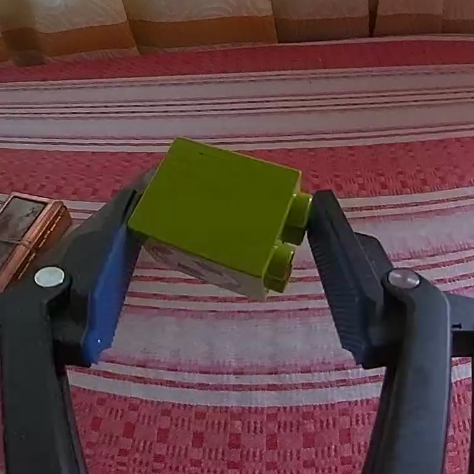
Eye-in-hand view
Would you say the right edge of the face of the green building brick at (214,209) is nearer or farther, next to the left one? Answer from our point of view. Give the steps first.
Normal (right, down, forward): x=-0.11, y=-0.30, z=-0.95
Result: nearer
